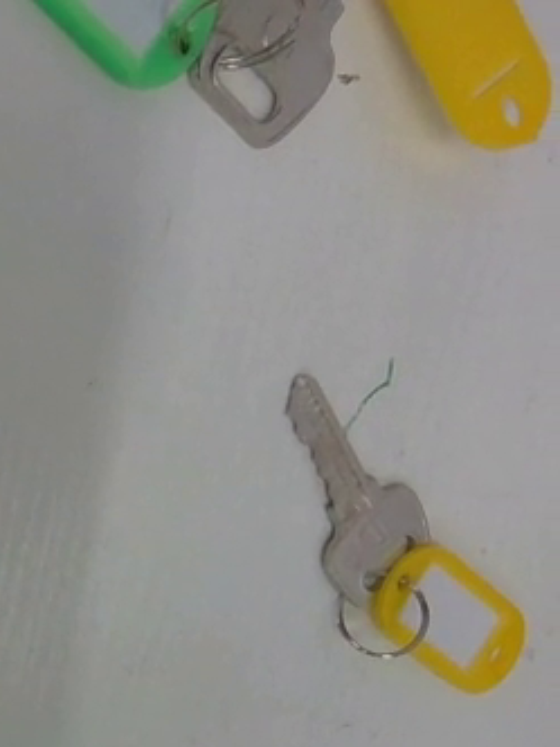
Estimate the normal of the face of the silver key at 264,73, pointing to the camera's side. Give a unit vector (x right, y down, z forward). (0.64, 0.24, -0.73)
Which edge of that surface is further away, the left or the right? Right
